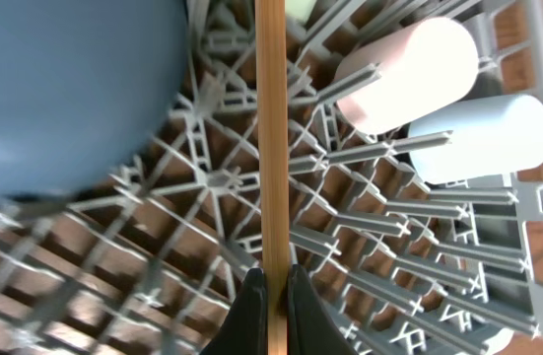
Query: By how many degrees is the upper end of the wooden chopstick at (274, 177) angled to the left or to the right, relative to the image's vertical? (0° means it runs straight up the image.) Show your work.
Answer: Ends: upper (271, 0); lower (277, 354)
Result: left by 1 degree
